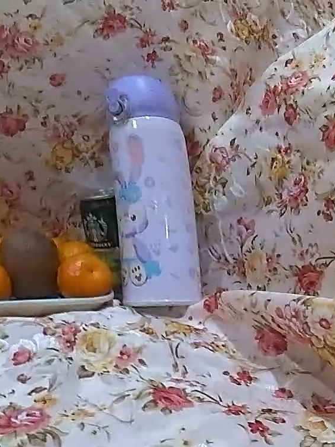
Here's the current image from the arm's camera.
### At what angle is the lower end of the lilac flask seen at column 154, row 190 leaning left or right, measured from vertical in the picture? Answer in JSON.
{"direction": "right", "degrees": 6}

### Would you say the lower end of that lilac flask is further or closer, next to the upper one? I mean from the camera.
closer

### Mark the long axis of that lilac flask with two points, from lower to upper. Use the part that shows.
column 162, row 308 and column 137, row 74

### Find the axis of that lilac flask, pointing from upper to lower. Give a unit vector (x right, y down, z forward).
x=0.06, y=0.98, z=-0.16

